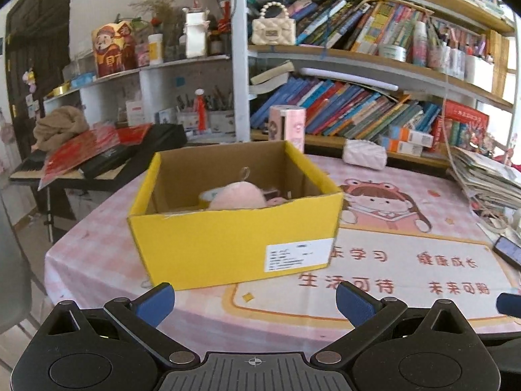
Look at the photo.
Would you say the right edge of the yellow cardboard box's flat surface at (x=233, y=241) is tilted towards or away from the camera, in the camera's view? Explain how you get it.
Normal (right, down, forward): (0.22, 0.48, -0.85)
Result: away from the camera
